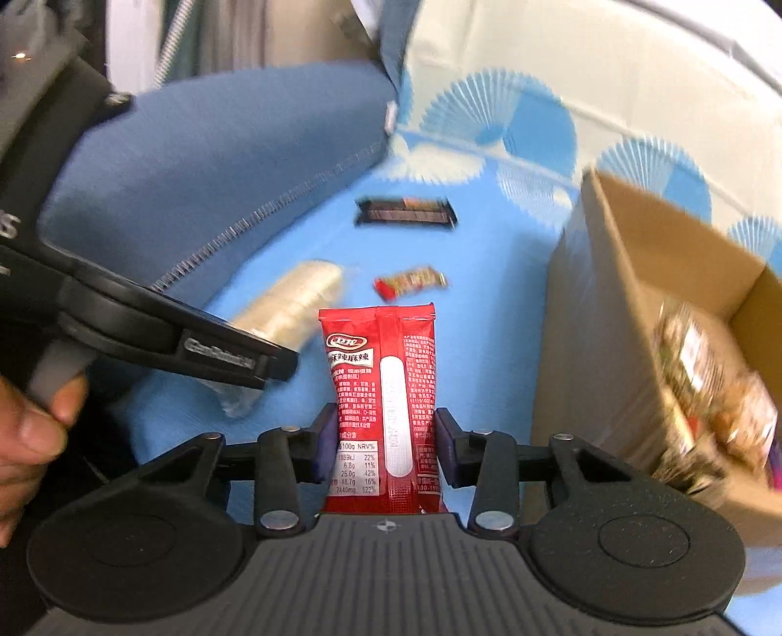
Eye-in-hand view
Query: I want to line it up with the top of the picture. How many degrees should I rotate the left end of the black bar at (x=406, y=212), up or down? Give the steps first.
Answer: Ends: left (x=354, y=210); right (x=458, y=215)
Result: turn it down by 3°
